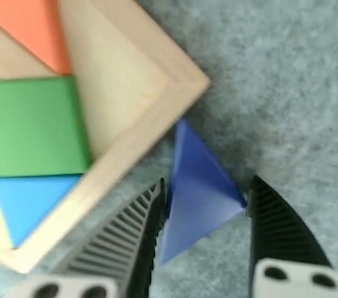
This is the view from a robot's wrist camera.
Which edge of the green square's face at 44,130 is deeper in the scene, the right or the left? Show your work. Normal (right, down, forward): x=-0.08, y=0.39, z=-0.92
Result: The left edge
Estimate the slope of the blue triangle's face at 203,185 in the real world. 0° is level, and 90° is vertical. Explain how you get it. Normal (right, down, forward): x=-0.06, y=0.39, z=-0.92
Up: x=-0.09, y=0.41, z=-0.91
Result: 2°
